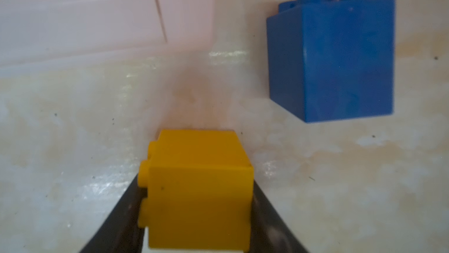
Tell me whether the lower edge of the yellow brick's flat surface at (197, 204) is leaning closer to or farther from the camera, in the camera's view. farther
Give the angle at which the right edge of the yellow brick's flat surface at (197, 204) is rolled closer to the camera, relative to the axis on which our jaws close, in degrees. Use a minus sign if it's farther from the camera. -1
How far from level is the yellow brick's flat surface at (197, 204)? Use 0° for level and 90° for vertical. 3 degrees
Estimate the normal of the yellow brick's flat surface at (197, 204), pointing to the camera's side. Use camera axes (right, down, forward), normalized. [0.18, 0.31, -0.93]
